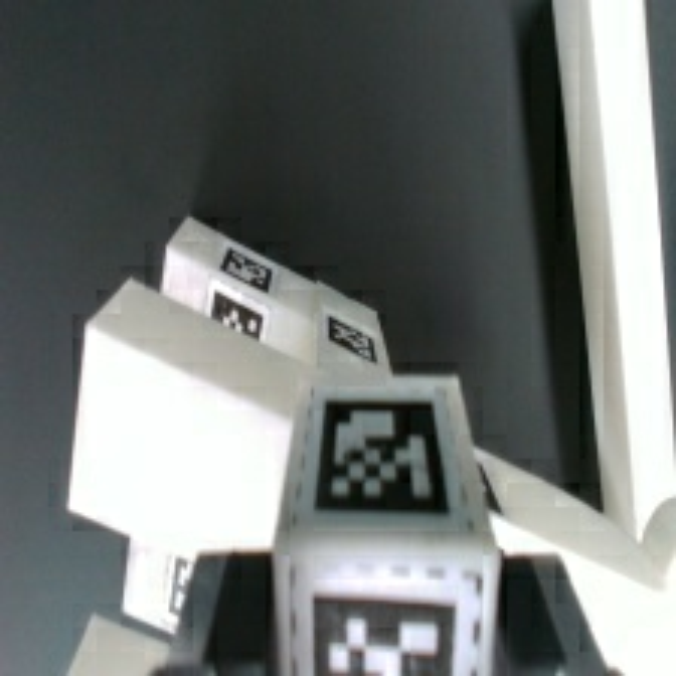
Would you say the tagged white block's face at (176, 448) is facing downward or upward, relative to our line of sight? downward
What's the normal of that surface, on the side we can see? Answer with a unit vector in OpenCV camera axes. x=0.04, y=0.28, z=-0.96
